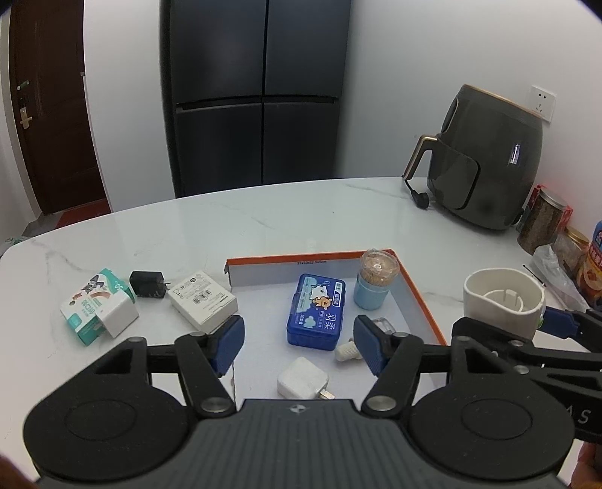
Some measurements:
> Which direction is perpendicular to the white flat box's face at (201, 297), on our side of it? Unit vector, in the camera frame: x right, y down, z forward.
(0.03, -0.78, -0.63)
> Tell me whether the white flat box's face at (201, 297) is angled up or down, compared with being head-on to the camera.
up
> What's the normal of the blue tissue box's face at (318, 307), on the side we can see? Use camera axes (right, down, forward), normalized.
(0.08, -0.78, -0.62)
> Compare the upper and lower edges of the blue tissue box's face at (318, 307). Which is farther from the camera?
upper
